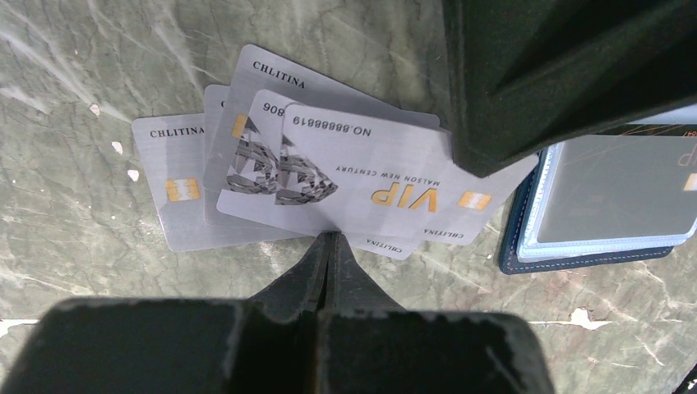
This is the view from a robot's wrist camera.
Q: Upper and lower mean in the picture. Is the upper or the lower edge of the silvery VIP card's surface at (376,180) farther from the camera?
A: lower
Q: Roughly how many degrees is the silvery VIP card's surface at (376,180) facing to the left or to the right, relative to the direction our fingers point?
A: 4° right
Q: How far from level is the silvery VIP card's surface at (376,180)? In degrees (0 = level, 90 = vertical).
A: 14°
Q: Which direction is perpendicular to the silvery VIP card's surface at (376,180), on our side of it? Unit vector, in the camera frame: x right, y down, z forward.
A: [0.06, 0.61, -0.79]
